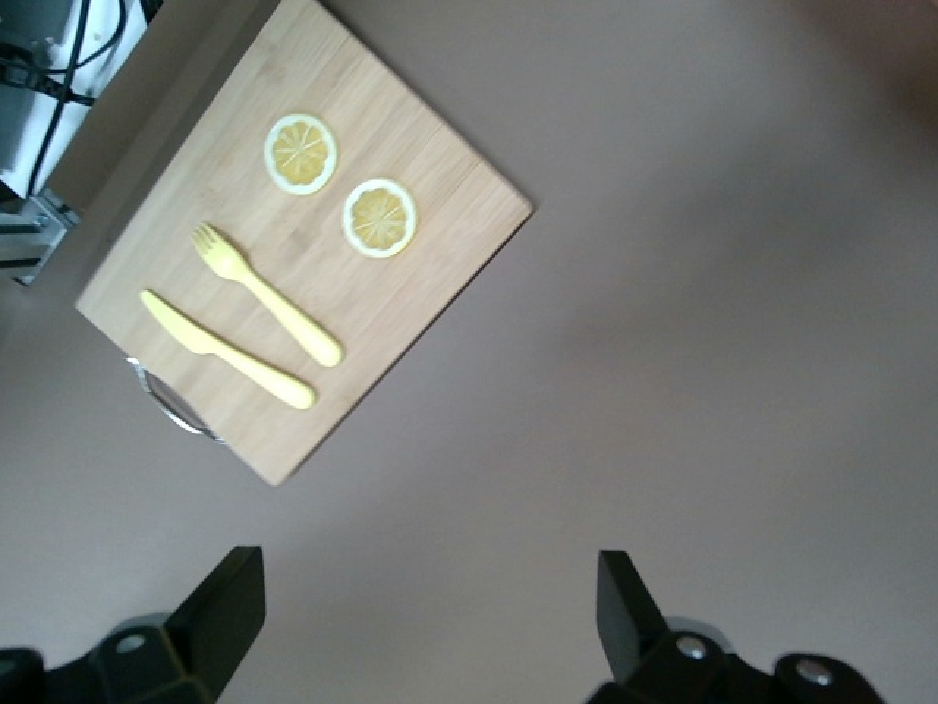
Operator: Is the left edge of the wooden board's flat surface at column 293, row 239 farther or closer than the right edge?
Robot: farther
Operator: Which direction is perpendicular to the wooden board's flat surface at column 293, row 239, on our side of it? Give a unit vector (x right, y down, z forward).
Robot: [-0.14, 0.20, -0.97]
